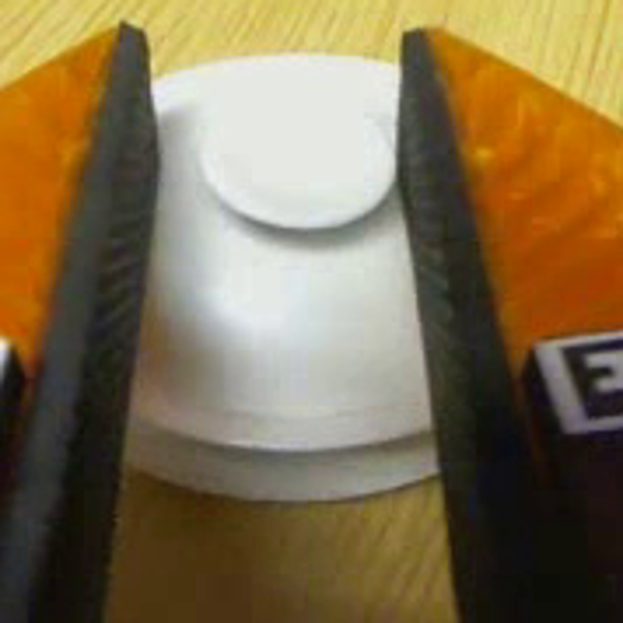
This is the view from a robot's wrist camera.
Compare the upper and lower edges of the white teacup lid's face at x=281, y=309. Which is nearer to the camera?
Lower
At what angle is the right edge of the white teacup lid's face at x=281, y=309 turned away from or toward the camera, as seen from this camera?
1° toward
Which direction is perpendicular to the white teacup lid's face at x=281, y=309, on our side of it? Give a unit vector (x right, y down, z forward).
x=0.00, y=-0.14, z=-0.99
